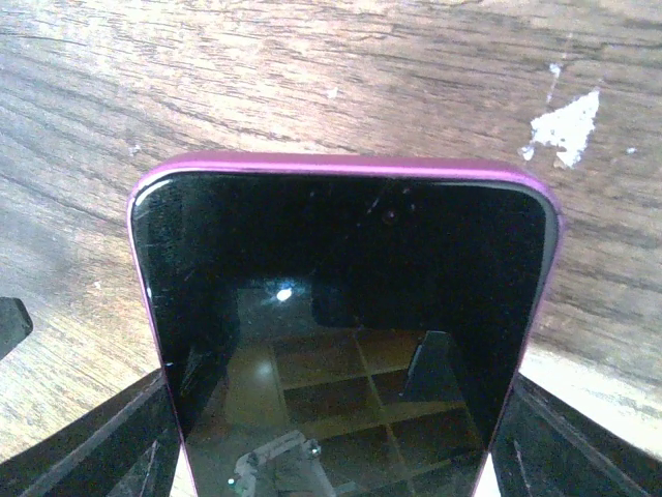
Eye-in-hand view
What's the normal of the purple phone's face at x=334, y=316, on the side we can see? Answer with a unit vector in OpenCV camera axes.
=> (-0.02, 0.45, -0.89)
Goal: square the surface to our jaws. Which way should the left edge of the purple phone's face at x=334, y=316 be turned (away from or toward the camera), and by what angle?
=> Turn it 1° toward the camera
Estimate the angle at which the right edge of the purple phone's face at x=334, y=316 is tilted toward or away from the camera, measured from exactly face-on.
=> 1° toward the camera
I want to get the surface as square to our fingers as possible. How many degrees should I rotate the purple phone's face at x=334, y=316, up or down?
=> Turn it 2° up
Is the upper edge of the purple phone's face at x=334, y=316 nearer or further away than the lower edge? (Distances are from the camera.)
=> Nearer
